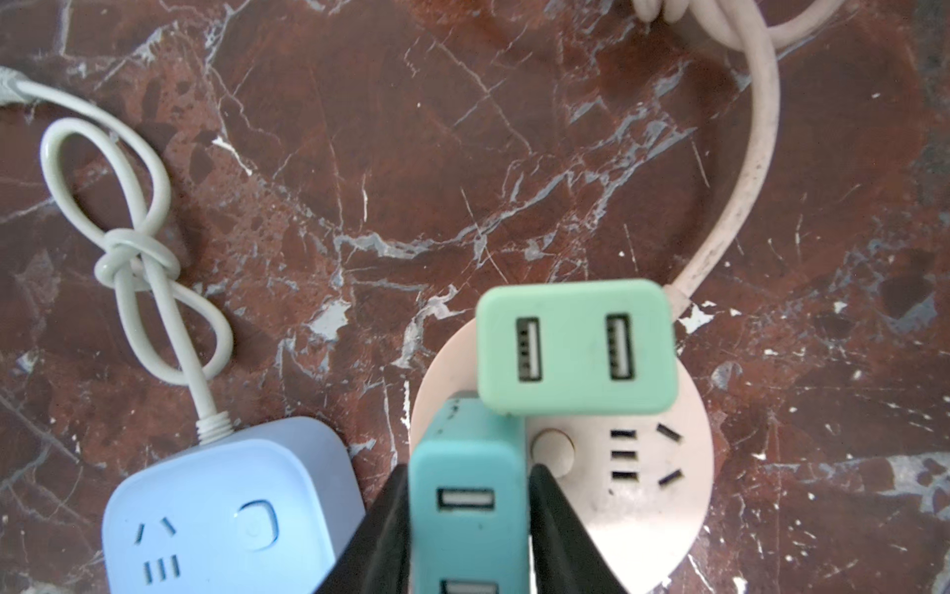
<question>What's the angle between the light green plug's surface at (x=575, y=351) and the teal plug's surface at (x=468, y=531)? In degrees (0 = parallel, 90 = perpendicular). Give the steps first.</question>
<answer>Normal (right, down, forward): x=-0.13, y=-0.08, z=-0.99
Other normal: x=-0.07, y=-0.01, z=-1.00
Result: 5°</answer>
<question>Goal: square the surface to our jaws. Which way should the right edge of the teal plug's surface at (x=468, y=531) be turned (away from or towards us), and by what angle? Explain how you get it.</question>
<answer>Normal (right, down, forward): x=-0.07, y=-0.01, z=-1.00
Line between the fingertips: x=1.00, y=0.00, z=0.02
Result: turn it away from us by 5°</answer>
